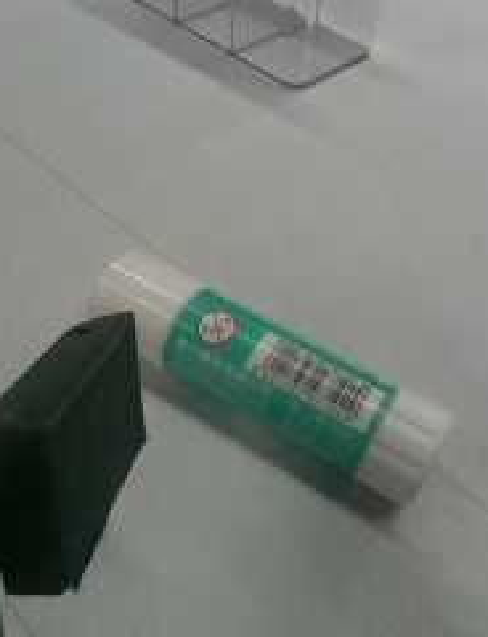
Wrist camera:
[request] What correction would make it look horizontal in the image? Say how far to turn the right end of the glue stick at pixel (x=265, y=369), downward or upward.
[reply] Turn it upward by 30°.
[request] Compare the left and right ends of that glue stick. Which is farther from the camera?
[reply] The left end.
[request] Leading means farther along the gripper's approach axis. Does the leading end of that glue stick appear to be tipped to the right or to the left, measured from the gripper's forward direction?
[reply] To the left.
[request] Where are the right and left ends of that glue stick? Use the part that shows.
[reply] (x=430, y=465) and (x=102, y=275)
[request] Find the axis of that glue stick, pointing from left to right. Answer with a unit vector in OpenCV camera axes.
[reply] (0.82, 0.46, -0.33)
